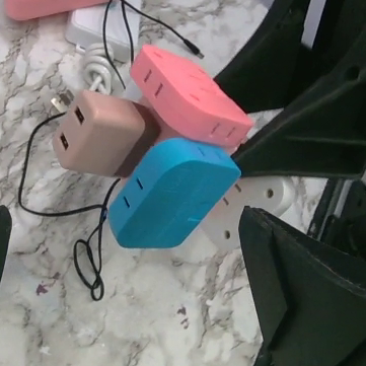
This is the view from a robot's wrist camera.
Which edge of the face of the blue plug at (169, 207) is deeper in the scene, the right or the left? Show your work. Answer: Normal (right, down, forward): x=0.46, y=0.67, z=-0.58
Result: The right edge.
